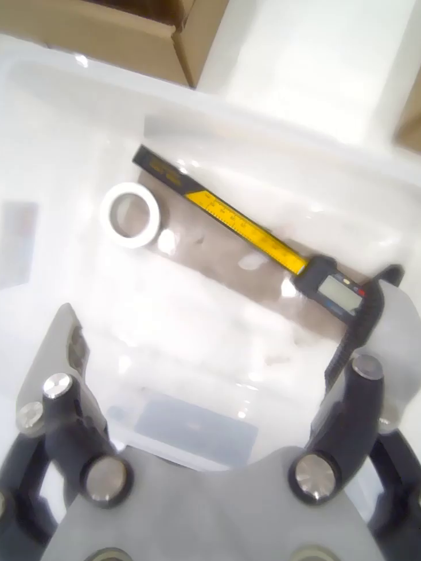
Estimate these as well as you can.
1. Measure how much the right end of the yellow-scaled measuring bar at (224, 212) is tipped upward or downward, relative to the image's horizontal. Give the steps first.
Ends: right (303, 269); left (136, 152)
Result: down by 35 degrees
